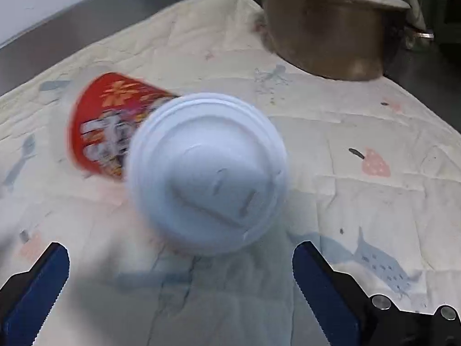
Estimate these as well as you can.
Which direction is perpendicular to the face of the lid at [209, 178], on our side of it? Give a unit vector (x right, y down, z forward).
x=0.11, y=0.08, z=-0.99

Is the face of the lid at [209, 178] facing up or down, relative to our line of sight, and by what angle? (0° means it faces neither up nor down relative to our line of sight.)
5 degrees down.

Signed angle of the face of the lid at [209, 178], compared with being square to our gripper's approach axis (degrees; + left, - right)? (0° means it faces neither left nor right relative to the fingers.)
4

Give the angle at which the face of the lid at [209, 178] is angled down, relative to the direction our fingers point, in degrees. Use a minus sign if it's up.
-12

